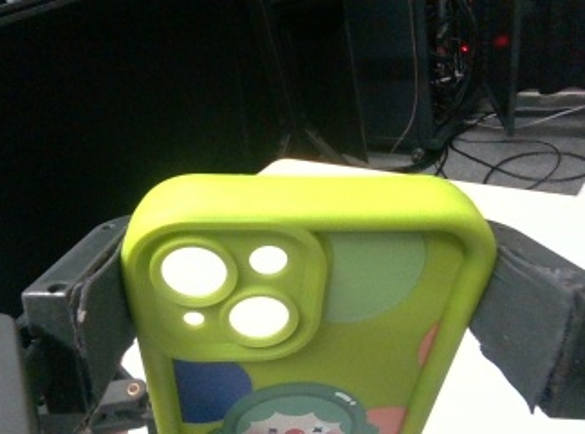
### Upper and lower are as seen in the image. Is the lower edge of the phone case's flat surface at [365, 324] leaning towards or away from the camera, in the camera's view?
Away

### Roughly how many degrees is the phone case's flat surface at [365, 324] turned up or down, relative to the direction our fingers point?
Down by 9 degrees

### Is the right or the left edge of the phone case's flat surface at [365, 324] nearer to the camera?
Left

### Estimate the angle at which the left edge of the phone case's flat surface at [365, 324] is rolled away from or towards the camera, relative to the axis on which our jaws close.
Towards by 3 degrees

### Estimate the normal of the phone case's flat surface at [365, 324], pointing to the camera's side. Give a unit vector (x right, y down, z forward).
[0.12, 0.45, -0.89]

